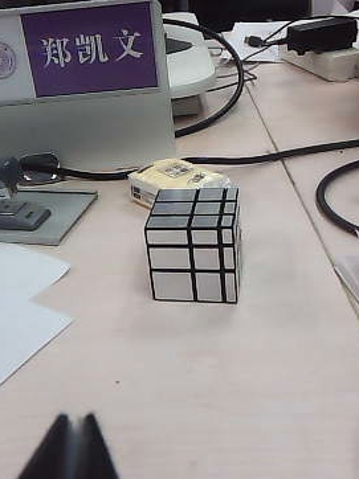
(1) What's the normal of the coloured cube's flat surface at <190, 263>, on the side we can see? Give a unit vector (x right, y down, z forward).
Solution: (-0.14, 0.53, -0.83)
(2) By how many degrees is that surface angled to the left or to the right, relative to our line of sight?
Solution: To the left by 9°
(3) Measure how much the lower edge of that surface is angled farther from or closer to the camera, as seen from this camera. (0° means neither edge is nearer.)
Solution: Farther from the camera by 35°
